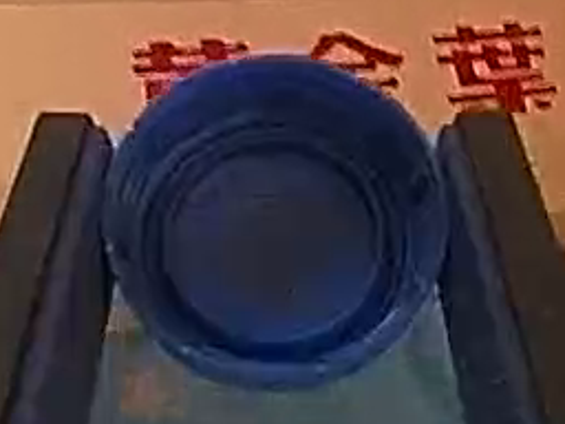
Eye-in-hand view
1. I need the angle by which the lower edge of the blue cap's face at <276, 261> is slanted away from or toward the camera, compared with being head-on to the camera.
Toward by 3°.
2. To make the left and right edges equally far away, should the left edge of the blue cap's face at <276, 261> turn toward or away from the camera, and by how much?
Turn it away from the camera by 4°.
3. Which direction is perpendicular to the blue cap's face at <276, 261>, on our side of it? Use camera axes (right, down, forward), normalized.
(0.08, -0.09, -0.99)
